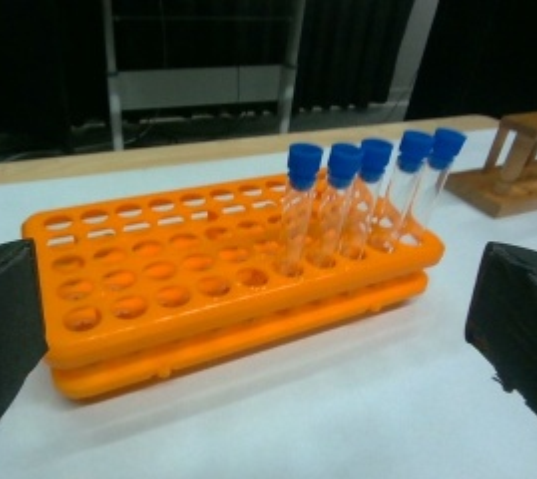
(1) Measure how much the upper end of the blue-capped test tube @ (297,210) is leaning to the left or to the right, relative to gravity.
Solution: Left by 2 degrees.
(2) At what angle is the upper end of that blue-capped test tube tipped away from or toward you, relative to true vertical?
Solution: Toward by 4 degrees.
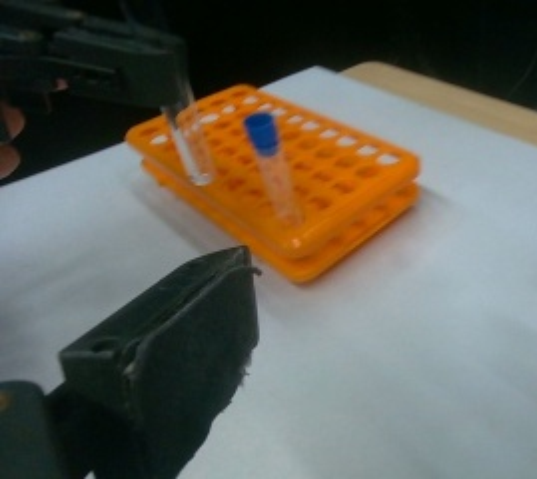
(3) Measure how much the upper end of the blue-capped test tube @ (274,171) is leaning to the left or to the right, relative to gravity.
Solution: 0 degrees.
